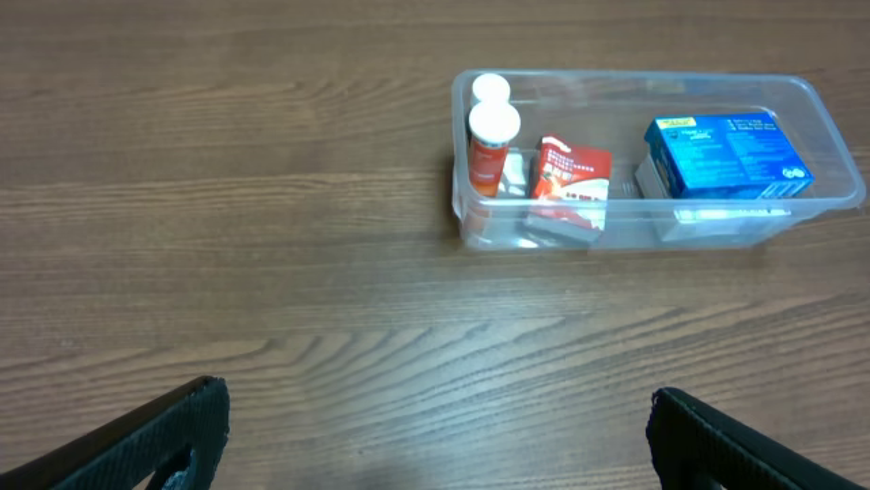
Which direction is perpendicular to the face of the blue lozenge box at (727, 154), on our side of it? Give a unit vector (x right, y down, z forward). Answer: (0.00, -0.48, -0.88)
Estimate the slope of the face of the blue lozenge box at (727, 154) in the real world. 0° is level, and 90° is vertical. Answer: 5°
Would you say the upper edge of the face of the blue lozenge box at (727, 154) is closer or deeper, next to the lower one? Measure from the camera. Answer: deeper
